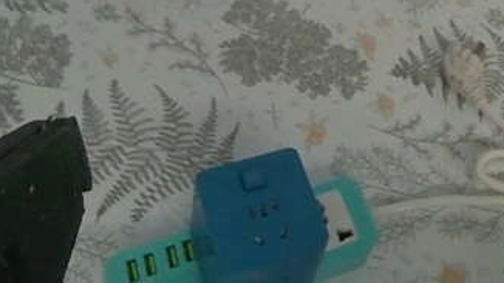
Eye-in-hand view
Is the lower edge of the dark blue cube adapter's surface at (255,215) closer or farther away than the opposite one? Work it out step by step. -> Normal (right, down, forward): x=0.08, y=-0.50, z=-0.86
Result: Closer
